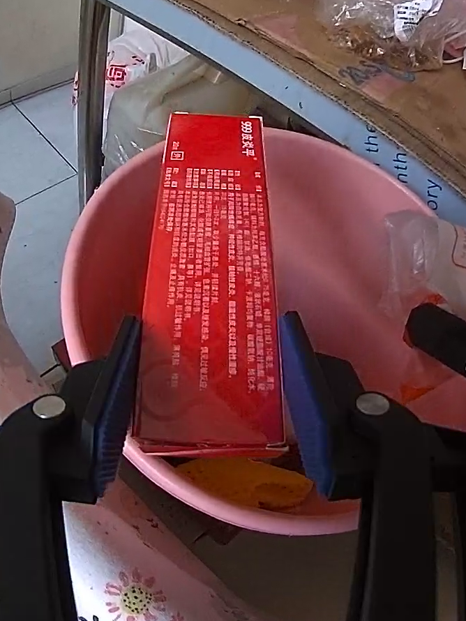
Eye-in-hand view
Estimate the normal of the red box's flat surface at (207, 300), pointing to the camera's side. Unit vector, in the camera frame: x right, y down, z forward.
(0.08, -0.48, -0.88)

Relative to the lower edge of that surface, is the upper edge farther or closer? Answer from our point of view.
Farther

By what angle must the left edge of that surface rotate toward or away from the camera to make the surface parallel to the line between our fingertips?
Turn it away from the camera by 1 degree

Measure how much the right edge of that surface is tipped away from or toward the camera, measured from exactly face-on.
Away by 2 degrees

